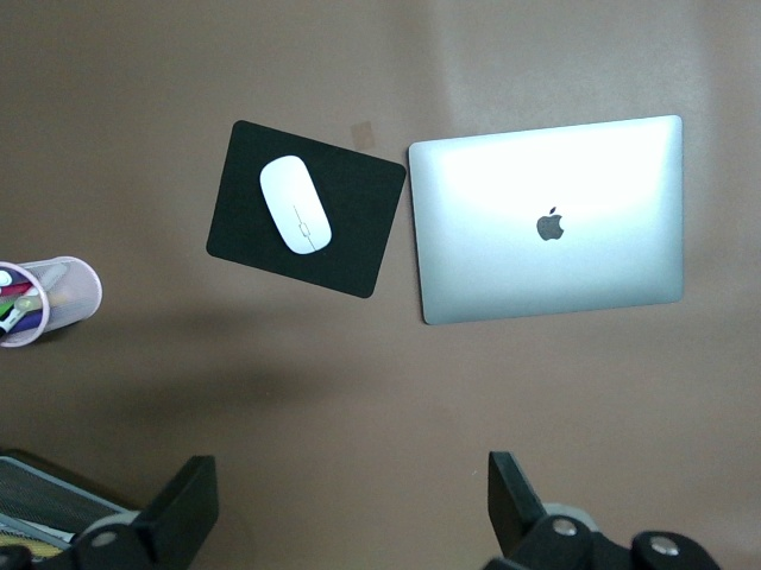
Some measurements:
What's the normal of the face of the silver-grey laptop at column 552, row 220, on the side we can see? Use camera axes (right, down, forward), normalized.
(-0.04, 0.15, -0.99)
